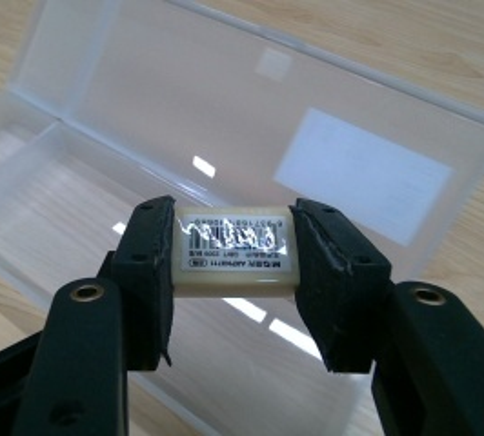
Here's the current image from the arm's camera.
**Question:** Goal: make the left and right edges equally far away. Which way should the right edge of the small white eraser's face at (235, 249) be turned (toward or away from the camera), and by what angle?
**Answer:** turn it toward the camera by 6 degrees

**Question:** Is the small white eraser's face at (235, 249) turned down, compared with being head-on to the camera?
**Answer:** no

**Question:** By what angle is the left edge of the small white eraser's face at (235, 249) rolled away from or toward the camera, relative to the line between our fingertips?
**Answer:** 0 degrees

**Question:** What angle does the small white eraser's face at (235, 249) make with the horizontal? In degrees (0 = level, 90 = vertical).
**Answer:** 4 degrees

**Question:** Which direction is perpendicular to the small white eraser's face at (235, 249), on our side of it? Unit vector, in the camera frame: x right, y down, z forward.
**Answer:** (0.10, -0.52, -0.85)

